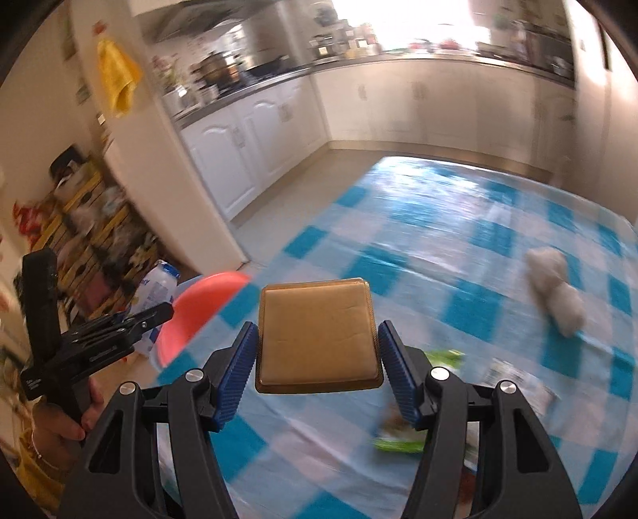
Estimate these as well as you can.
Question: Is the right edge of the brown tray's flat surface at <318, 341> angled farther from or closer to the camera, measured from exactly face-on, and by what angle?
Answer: closer by 2°

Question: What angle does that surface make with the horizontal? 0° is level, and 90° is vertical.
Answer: 15°

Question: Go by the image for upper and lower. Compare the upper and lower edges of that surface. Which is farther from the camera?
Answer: upper

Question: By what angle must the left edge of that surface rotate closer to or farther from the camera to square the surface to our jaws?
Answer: turn it closer to the camera by 2°

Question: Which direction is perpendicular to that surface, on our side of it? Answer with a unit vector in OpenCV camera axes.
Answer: [-0.03, -0.61, -0.79]

